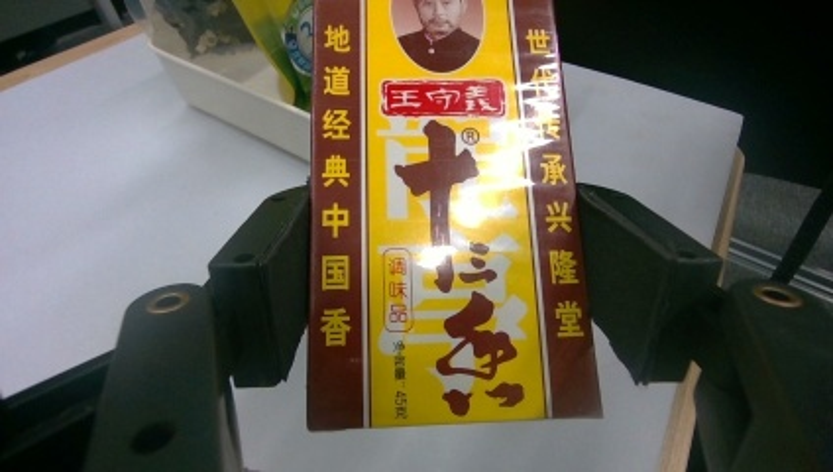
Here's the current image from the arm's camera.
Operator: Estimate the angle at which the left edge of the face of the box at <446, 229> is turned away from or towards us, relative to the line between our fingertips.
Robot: 3 degrees towards us
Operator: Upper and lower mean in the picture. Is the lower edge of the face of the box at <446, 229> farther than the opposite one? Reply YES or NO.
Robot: NO
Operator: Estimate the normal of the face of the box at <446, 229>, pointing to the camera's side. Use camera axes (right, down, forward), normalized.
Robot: x=0.05, y=-0.21, z=-0.98
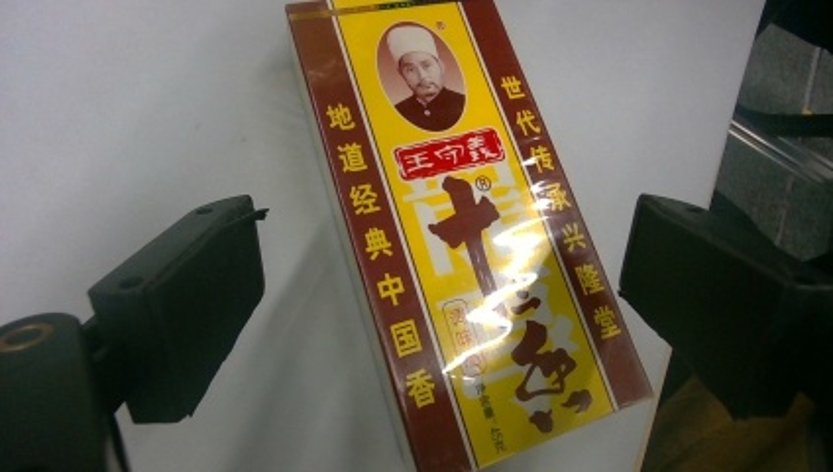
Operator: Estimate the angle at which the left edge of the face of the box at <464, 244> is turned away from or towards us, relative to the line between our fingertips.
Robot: 11 degrees towards us
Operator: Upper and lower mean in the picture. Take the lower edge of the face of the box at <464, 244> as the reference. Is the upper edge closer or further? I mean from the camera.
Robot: further
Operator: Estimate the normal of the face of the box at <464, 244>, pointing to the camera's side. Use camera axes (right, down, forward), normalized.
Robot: x=0.19, y=-0.28, z=-0.94
